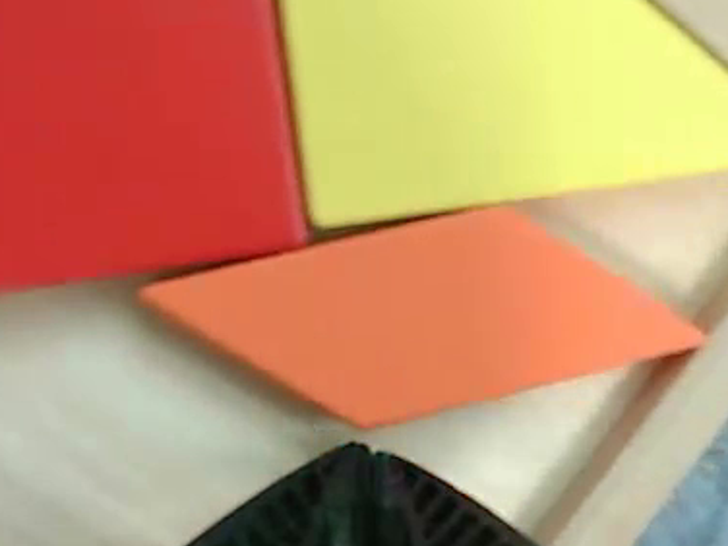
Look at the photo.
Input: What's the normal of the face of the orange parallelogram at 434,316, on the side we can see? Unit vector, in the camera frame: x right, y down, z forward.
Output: (0.08, 0.02, -1.00)
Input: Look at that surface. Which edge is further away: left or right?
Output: Right.
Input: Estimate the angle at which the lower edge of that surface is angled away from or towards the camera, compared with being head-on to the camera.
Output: 4 degrees away.
